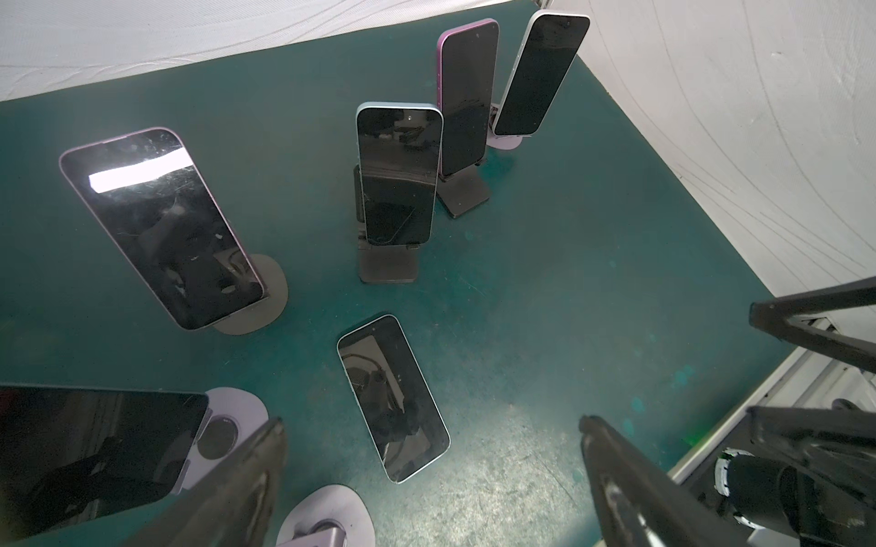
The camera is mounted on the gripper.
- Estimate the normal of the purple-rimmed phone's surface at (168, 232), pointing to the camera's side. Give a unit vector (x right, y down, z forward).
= x=0.49, y=0.35, z=-0.80
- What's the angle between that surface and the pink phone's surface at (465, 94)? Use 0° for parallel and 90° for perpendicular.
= 27°
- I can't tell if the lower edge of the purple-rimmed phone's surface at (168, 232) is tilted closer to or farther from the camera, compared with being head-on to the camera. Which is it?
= Farther
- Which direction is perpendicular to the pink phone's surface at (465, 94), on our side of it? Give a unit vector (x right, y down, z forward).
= x=0.56, y=0.68, z=-0.48
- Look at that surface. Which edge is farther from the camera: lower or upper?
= Lower
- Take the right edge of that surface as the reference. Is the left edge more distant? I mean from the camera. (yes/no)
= No
